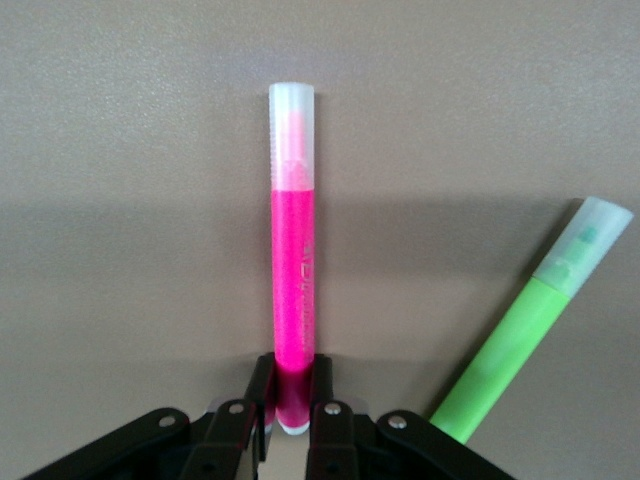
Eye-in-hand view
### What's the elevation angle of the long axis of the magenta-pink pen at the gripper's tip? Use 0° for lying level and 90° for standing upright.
0°

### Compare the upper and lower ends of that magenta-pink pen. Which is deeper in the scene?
the lower end

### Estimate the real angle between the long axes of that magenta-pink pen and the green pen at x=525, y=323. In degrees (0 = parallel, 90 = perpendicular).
29°

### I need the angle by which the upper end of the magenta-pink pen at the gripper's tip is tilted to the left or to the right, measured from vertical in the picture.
to the left by 1°

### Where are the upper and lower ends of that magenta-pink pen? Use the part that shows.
x=290, y=83 and x=294, y=434

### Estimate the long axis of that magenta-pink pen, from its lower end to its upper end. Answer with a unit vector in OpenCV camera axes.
x=0.00, y=-0.98, z=-0.19

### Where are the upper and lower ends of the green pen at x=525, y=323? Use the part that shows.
x=613, y=203 and x=443, y=433

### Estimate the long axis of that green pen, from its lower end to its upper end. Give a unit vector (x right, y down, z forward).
x=0.49, y=-0.85, z=-0.20

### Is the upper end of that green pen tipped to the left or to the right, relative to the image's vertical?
to the right

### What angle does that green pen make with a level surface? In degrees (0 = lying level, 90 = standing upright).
1°

